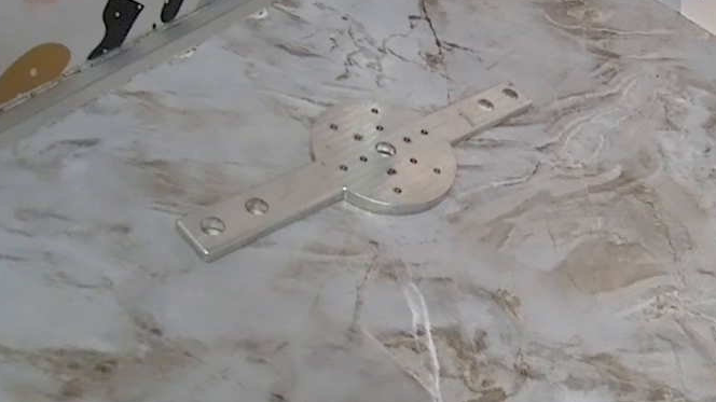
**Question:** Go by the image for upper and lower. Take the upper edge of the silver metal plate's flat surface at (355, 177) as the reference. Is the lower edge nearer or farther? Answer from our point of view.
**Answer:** nearer

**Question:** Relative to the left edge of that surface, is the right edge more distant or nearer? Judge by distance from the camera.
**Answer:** more distant

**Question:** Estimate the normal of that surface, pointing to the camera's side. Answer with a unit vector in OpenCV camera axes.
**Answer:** [0.17, -0.70, -0.69]

